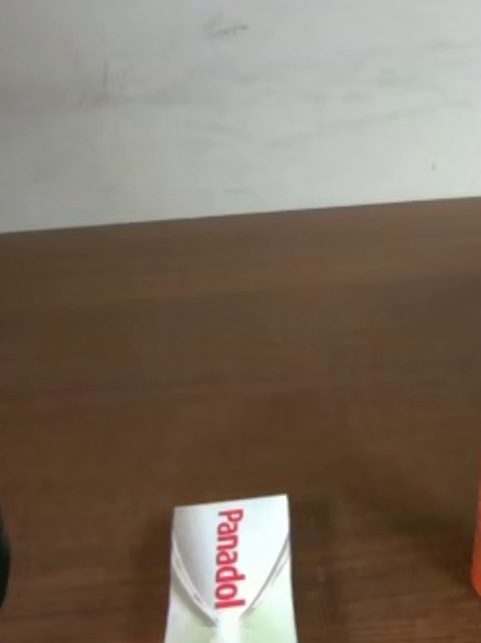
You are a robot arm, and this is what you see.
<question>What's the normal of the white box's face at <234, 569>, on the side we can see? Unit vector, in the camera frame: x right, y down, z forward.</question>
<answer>[-0.10, -0.85, -0.52]</answer>
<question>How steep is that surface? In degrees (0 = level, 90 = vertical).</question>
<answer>2 degrees.</answer>
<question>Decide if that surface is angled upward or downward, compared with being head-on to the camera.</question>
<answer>Up.</answer>
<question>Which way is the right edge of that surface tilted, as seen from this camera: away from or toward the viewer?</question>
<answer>Toward.</answer>
